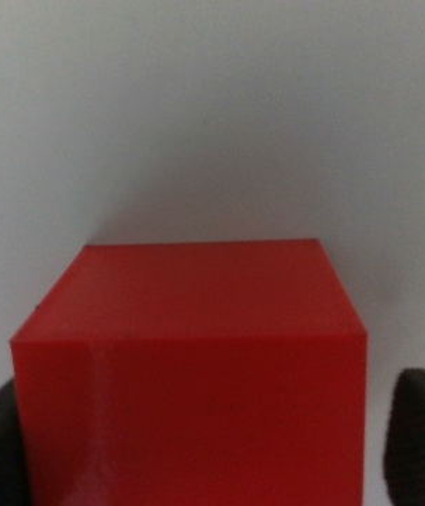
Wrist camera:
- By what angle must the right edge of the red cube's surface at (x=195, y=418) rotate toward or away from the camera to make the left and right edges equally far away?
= turn it away from the camera by 2°
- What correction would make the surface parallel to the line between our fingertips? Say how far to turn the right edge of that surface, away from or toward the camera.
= turn it away from the camera by 2°
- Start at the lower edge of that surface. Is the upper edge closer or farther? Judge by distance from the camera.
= closer
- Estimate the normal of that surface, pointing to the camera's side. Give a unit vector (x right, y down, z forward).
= (0.00, 0.30, -0.95)
